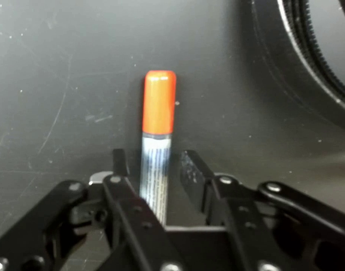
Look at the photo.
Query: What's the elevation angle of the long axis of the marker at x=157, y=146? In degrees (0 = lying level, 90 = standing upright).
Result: 3°
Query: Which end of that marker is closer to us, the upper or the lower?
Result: the upper end
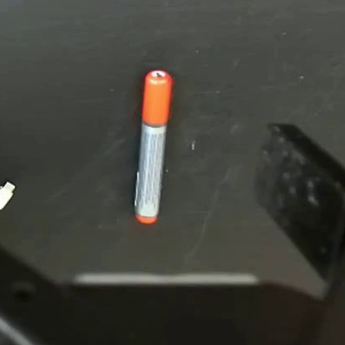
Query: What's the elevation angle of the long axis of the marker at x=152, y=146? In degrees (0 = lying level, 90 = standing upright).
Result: 0°
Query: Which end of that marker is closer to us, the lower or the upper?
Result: the upper end
